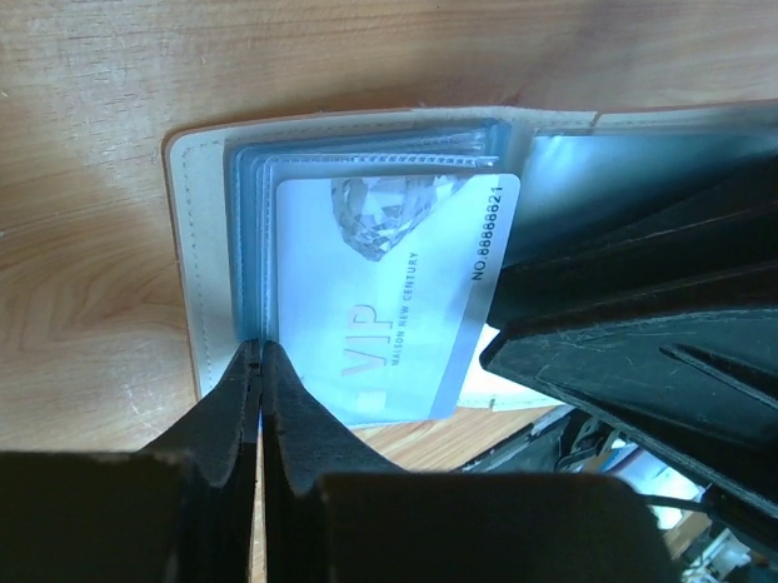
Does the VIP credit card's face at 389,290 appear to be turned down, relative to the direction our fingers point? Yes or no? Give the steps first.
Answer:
Normal (right, down, forward): x=0.22, y=0.57, z=-0.79
Fingers: x=-0.14, y=-0.78, z=0.61
Result: no
